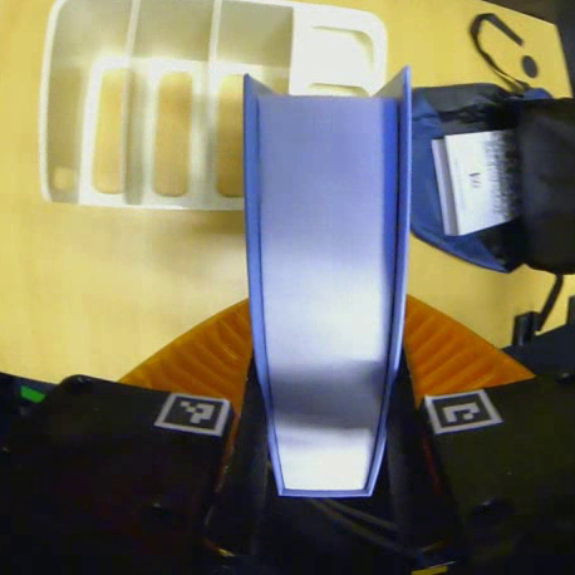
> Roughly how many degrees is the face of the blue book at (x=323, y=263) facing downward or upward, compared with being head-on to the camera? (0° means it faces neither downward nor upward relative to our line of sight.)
Downward by 19°.
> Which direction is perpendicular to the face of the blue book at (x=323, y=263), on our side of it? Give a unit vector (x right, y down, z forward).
(-0.07, 0.38, -0.92)
